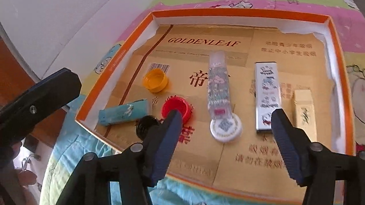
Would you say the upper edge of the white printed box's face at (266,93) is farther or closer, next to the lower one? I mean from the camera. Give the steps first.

Normal (right, down, forward): (-0.35, -0.44, -0.83)
Result: Farther

